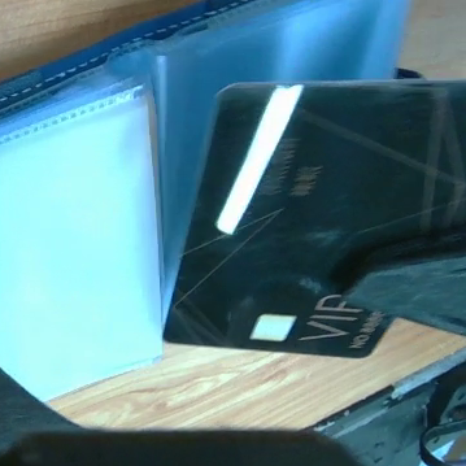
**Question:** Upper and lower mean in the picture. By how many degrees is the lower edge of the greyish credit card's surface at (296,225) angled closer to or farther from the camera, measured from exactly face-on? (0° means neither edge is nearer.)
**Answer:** 35 deg farther

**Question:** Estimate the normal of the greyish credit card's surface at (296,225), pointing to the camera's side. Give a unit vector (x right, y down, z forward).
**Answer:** x=0.05, y=0.57, z=-0.82

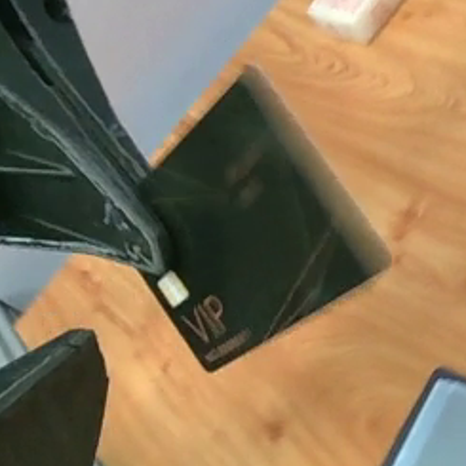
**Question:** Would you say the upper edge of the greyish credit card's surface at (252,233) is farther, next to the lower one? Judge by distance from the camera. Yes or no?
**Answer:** no

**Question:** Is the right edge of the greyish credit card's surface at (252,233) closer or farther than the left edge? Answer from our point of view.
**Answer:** closer

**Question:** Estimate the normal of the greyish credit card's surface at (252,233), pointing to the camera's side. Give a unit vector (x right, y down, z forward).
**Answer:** x=-0.69, y=0.27, z=-0.68

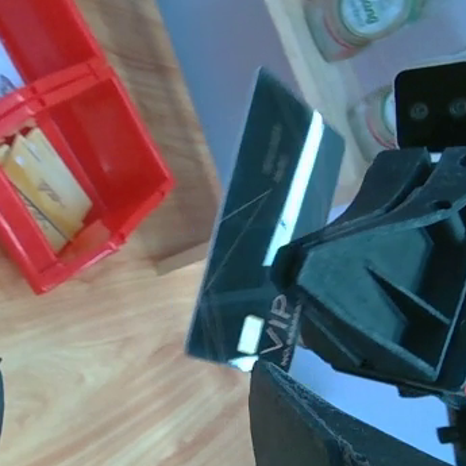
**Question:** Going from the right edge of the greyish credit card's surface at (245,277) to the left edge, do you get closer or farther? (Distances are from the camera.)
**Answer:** closer

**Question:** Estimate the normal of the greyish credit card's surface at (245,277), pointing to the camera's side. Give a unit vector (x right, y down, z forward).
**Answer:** x=0.65, y=-0.03, z=-0.76

